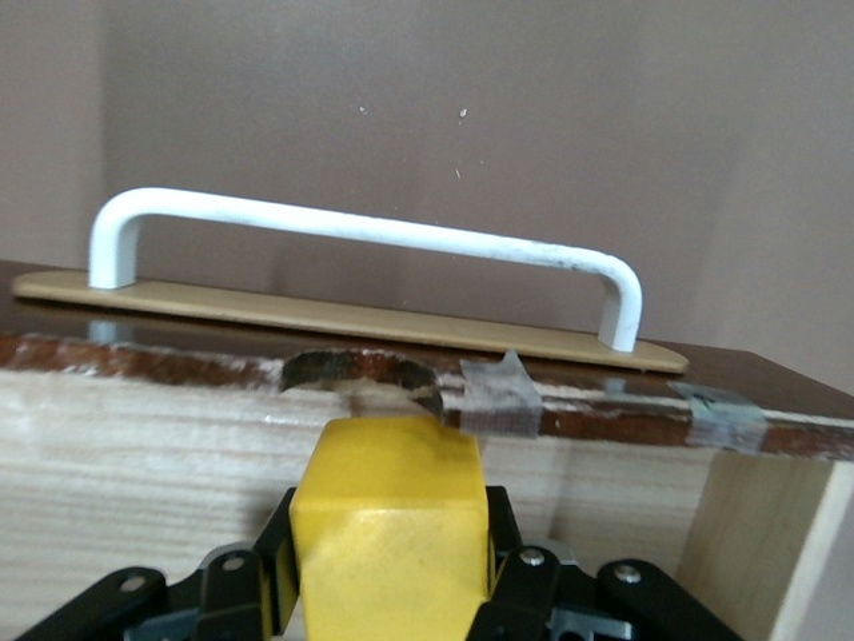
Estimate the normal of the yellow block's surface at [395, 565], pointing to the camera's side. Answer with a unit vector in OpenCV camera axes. [0.02, 0.21, -0.98]
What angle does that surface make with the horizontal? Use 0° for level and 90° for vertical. 6°
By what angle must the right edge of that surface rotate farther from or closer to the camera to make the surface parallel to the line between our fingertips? turn it closer to the camera by 1°
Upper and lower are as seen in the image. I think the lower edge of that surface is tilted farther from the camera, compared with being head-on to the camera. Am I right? yes
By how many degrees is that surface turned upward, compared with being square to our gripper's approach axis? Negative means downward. -5
